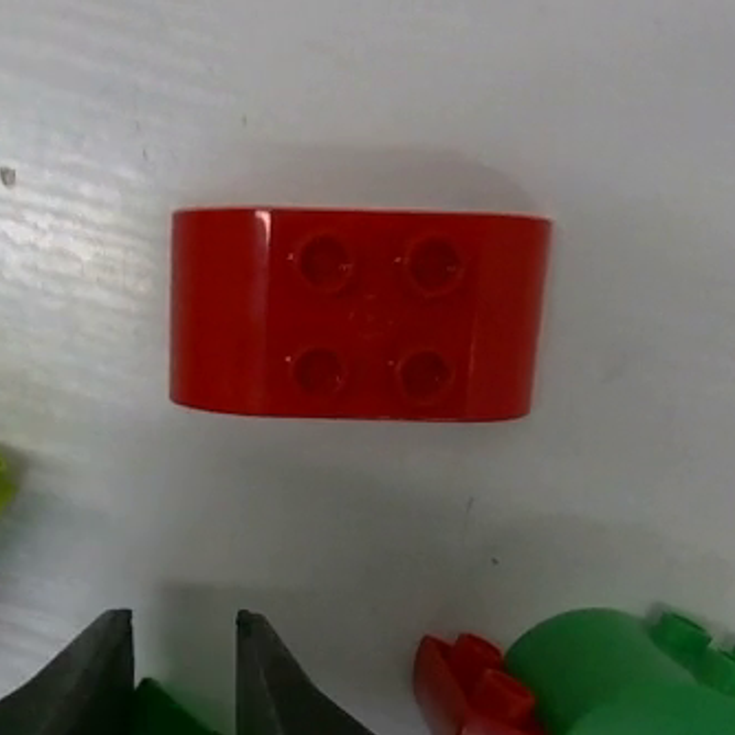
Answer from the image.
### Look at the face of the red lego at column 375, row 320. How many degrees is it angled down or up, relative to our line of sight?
down by 4°

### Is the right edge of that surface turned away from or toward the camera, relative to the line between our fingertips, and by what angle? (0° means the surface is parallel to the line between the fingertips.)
away from the camera by 2°

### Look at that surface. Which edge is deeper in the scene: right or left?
the right edge

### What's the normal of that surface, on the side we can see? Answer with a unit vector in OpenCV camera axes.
(0.19, 0.13, -0.97)

